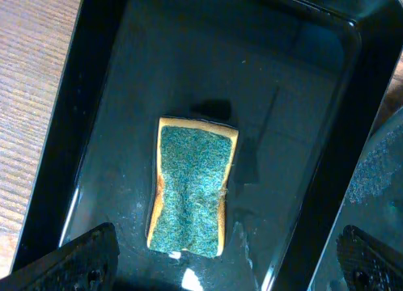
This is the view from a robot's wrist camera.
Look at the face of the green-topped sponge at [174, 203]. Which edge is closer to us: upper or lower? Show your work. Normal (right, down, forward): x=-0.01, y=0.18, z=-0.98
Result: The upper edge
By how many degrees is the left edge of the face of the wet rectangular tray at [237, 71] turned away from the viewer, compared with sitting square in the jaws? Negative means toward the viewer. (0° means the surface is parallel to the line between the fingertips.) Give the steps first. Normal (right, down, forward): x=-0.03, y=0.13, z=-0.99
Line between the fingertips: x=0.99, y=0.01, z=-0.10
Result: -4
